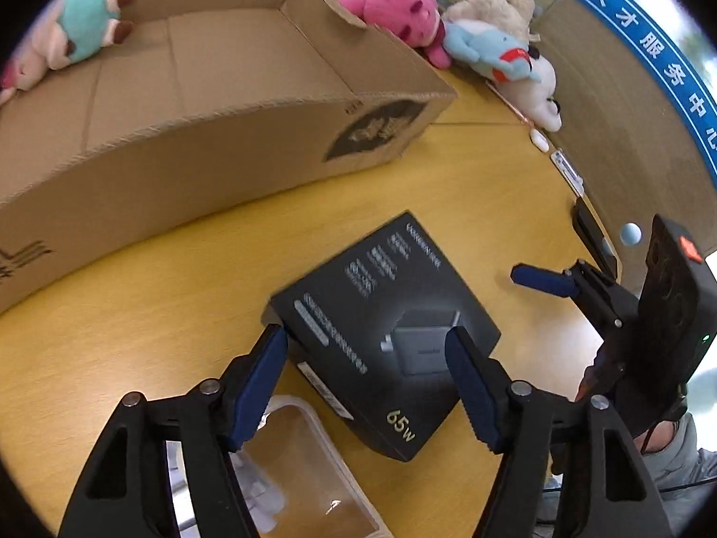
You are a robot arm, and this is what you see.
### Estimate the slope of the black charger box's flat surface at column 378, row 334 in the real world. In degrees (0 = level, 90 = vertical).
3 deg.

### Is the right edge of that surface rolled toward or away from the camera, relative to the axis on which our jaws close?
Away from the camera.

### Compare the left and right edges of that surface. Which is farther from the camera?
The right edge.

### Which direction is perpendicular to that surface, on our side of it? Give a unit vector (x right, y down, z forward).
x=0.34, y=-0.34, z=-0.88

